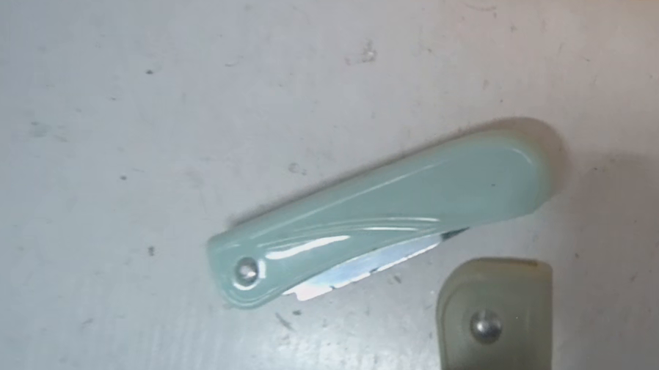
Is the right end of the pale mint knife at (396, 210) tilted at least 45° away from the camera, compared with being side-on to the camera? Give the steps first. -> Ends: right (558, 141); left (216, 288)
Axis, left to right (right, down, forward): x=0.84, y=-0.35, z=-0.41
Result: No
